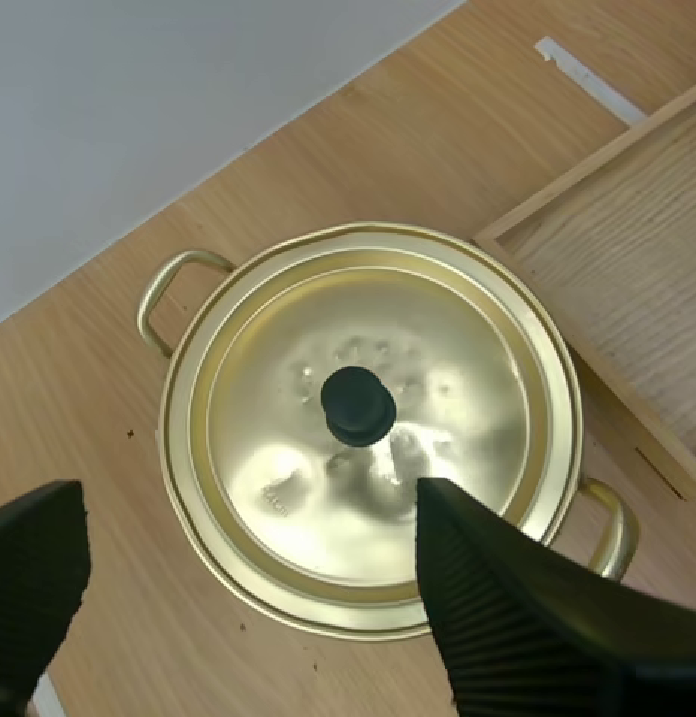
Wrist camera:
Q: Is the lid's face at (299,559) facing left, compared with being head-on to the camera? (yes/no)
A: Yes.
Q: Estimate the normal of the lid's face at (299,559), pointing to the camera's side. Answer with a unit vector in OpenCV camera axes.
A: [-0.13, -0.29, -0.95]
